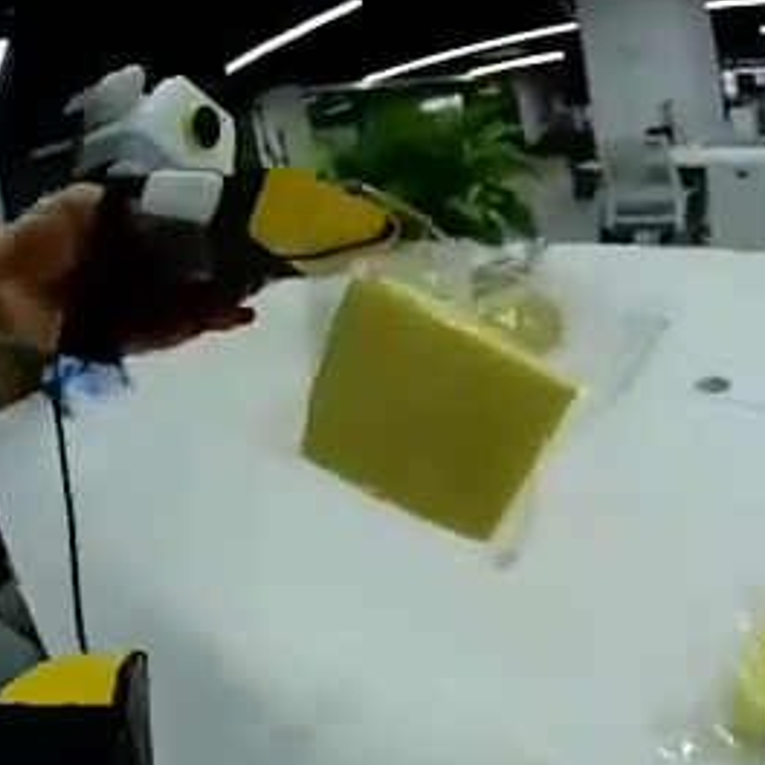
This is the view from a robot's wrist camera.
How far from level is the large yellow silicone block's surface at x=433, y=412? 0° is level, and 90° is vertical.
76 degrees
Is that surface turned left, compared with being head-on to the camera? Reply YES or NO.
YES
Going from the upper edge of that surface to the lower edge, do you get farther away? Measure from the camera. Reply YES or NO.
YES
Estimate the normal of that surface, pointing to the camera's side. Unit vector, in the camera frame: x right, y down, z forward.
[-0.33, 0.18, -0.93]
